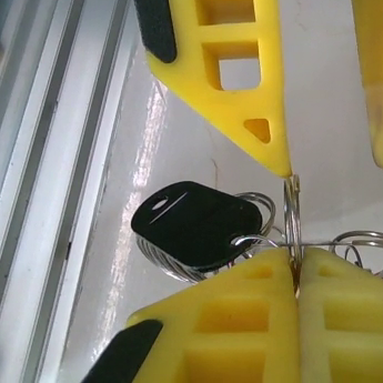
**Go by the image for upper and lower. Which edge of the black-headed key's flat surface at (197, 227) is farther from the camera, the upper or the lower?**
upper

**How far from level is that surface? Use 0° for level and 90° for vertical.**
46°

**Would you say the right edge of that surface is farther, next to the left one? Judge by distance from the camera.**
no

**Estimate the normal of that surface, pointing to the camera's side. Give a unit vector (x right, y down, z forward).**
(-0.28, -0.78, -0.56)

